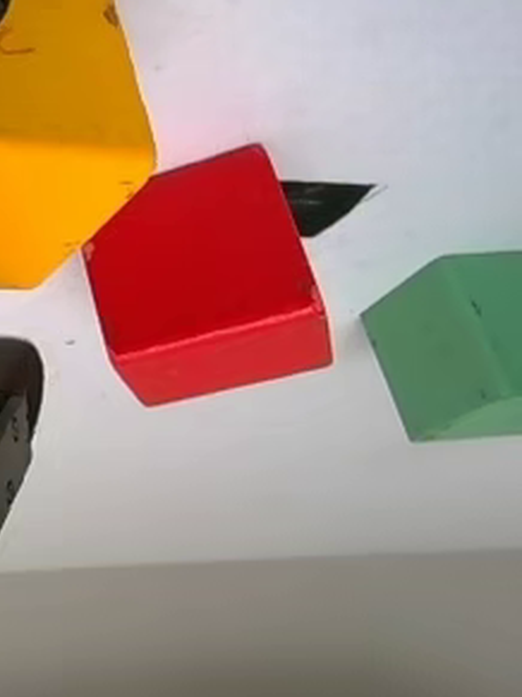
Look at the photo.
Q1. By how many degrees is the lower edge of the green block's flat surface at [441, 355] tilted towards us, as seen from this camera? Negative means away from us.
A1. -8

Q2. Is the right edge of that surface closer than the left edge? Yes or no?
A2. yes

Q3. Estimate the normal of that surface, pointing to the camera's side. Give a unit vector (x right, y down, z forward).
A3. x=-0.87, y=0.08, z=-0.49

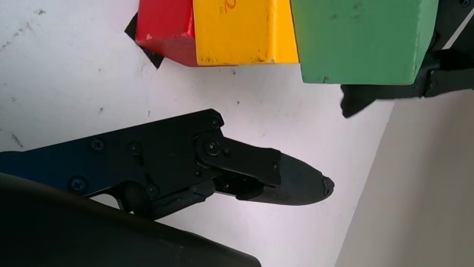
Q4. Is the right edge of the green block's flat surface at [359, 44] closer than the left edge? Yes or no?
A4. yes

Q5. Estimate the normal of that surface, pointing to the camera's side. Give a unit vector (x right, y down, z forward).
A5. x=-0.51, y=0.52, z=-0.68

